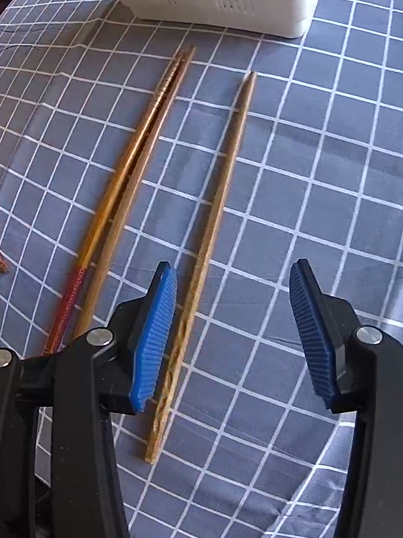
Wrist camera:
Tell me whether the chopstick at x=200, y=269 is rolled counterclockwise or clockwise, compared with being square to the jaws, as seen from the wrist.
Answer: clockwise
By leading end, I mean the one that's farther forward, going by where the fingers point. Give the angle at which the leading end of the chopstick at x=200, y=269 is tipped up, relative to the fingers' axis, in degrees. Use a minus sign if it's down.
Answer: 61
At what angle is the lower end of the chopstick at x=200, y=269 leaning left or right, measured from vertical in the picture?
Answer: 15 degrees left
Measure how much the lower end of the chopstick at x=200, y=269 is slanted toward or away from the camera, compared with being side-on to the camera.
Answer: 0 degrees
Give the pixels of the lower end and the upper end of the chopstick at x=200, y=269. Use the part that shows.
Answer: x=148, y=463 and x=254, y=72
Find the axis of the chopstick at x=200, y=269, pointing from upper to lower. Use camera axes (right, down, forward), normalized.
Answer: x=-0.26, y=0.96, z=0.00
